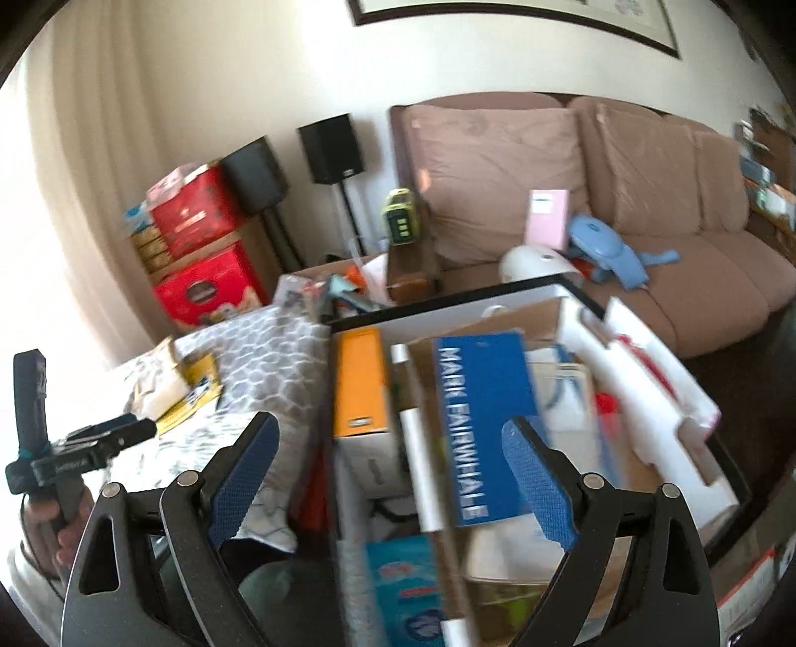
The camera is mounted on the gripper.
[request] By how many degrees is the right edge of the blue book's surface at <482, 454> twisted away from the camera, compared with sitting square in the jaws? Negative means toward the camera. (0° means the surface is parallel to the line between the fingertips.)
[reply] -7
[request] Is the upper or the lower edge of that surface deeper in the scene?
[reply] The upper edge
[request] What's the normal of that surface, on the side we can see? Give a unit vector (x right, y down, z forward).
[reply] x=-0.09, y=-0.74, z=-0.66
